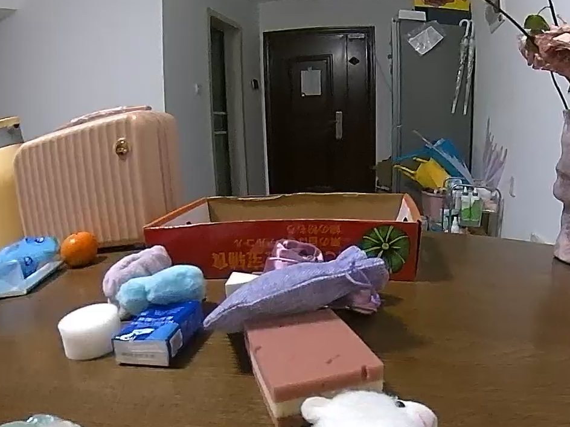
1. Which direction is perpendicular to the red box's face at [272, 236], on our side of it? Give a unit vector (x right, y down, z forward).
x=-0.18, y=0.22, z=-0.96
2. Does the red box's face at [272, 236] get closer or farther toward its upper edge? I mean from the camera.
closer
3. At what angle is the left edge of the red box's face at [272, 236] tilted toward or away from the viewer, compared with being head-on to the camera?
away from the viewer by 12°
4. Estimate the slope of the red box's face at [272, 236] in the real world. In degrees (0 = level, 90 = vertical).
89°
